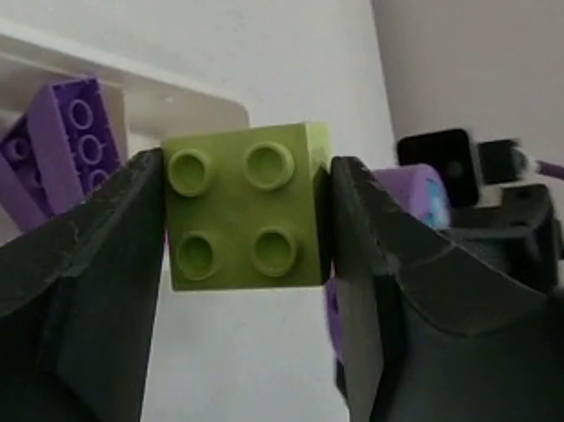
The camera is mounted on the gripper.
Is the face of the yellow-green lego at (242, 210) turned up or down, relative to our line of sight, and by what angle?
Down by 5°.
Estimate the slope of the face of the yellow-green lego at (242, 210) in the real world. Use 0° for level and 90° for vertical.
74°.
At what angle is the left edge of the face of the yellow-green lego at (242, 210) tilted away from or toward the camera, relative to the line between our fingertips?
Away from the camera by 11°.
